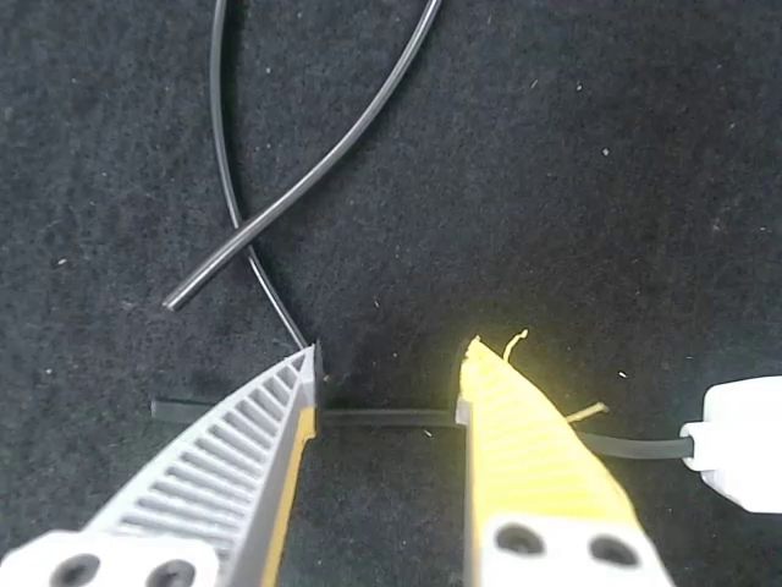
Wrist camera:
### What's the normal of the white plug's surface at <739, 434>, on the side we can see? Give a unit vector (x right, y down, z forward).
x=-0.57, y=-0.28, z=-0.77

